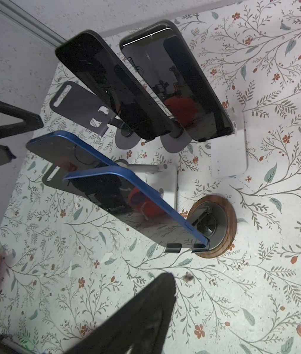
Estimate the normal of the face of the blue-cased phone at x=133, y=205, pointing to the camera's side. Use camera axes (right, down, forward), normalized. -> [-0.40, 0.77, -0.49]
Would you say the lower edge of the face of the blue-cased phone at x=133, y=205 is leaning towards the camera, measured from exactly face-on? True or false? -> False.
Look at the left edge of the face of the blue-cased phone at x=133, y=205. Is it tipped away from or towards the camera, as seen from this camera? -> Away.
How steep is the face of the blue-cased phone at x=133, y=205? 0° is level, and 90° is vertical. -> 63 degrees.
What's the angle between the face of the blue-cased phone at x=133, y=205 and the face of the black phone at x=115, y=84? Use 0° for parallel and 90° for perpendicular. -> 3 degrees.
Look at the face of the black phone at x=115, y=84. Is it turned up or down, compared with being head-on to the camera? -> Down.
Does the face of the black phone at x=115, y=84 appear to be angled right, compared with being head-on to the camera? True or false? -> False.
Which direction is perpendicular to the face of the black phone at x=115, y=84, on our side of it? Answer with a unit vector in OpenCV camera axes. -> [-0.36, 0.78, -0.52]
